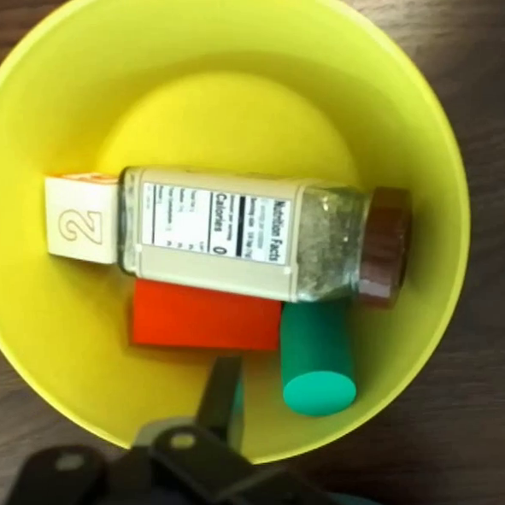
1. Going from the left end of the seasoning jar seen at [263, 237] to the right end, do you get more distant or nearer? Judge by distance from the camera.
Nearer
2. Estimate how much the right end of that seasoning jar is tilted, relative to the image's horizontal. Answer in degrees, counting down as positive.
6
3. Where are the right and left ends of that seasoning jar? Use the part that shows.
[406, 252] and [116, 221]
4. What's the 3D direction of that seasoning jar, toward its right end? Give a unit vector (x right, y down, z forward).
(0.95, 0.11, -0.29)
